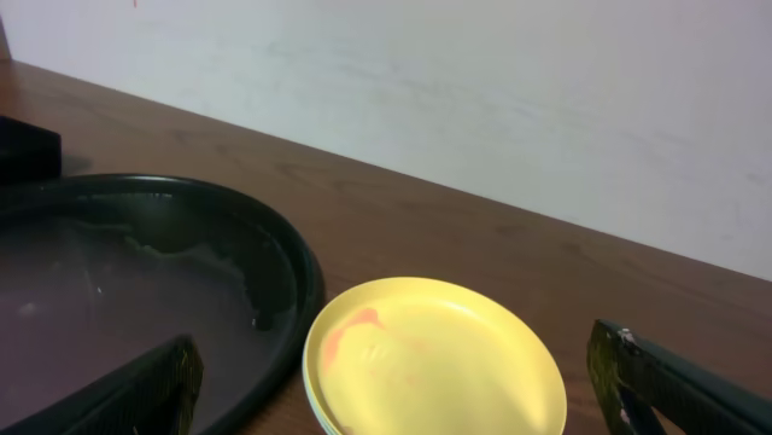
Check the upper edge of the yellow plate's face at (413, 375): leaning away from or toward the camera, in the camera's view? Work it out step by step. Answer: Normal (right, down, forward): [0.15, -0.84, -0.52]
Result: away from the camera
